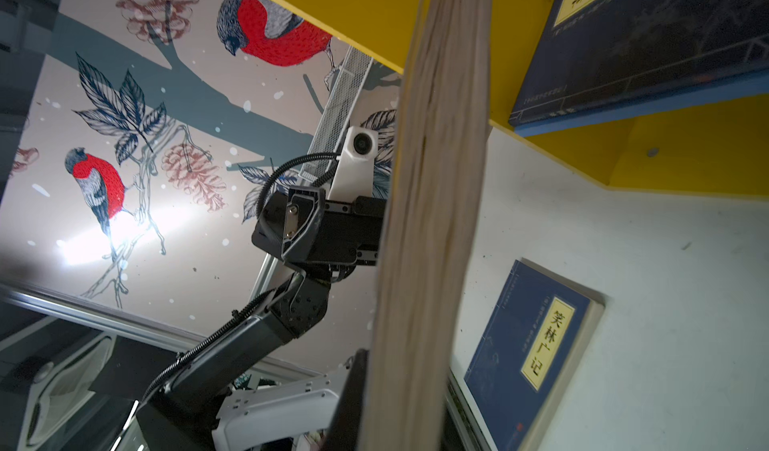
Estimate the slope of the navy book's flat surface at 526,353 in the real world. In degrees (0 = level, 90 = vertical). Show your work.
Normal (right, down, forward): x=-0.90, y=-0.39, z=-0.18
Up: x=-0.90, y=-0.38, z=-0.21
Result: 2°.
